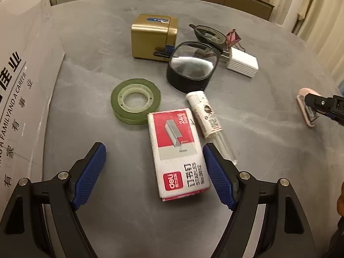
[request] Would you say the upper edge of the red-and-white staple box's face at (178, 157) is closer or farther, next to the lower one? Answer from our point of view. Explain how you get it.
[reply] Normal (right, down, forward): [0.14, -0.40, -0.91]
Result: farther
